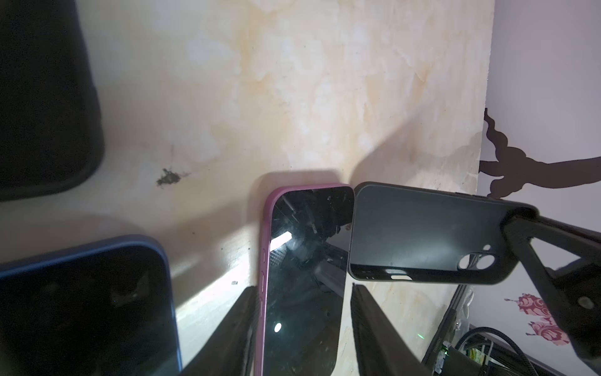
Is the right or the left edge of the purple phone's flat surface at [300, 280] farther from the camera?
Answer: right
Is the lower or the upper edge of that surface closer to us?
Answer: upper
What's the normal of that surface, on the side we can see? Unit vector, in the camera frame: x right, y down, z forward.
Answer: x=0.63, y=0.19, z=-0.76
